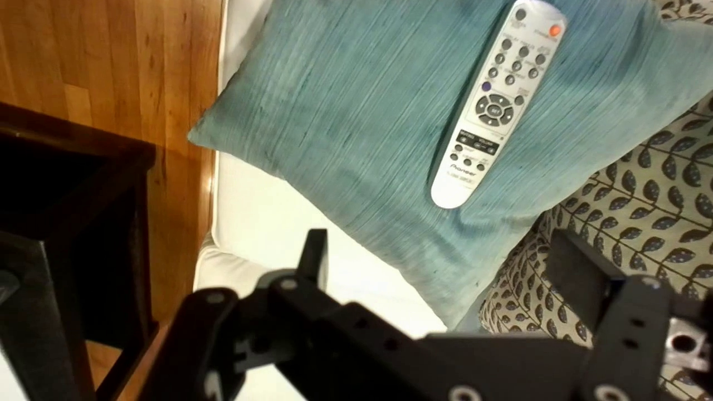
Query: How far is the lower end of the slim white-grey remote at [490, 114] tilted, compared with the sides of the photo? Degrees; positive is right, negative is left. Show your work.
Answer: Ends: lower [443, 208]; upper [547, 2]
Result: -27
